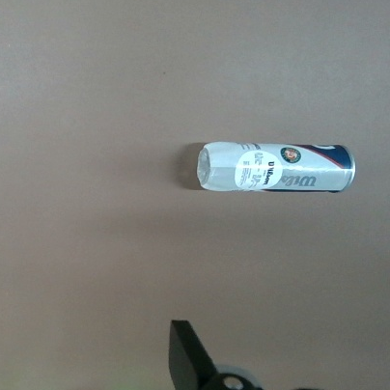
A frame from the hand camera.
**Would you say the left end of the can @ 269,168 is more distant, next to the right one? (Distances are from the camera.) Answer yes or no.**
No

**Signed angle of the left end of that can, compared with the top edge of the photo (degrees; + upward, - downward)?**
1

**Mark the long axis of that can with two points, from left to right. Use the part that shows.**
197,166 and 355,170

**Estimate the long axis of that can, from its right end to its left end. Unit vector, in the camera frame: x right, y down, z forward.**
(-0.95, -0.02, -0.30)

